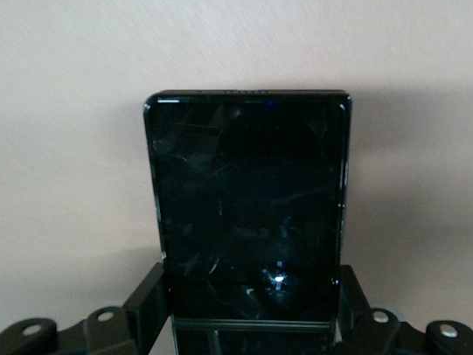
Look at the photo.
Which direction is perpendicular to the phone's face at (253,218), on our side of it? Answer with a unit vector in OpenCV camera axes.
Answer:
[-0.14, 0.39, -0.91]
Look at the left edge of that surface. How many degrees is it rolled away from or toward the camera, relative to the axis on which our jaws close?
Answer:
2 degrees away from the camera
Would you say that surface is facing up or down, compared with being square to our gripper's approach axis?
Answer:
Down
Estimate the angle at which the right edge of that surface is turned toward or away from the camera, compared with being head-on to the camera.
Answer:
6 degrees toward the camera
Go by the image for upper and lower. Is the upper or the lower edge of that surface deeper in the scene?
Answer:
The lower edge
